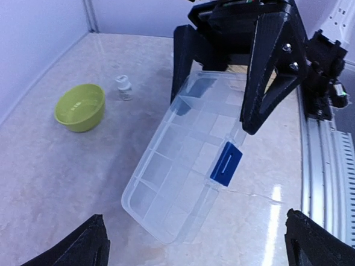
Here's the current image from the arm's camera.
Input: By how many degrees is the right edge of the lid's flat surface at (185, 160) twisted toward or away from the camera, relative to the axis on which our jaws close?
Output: 30 degrees toward
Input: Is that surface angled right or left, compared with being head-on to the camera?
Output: Left
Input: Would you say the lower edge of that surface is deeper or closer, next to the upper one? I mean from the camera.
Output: Closer
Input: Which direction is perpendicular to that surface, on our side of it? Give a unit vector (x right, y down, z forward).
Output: x=-0.57, y=-0.46, z=-0.68
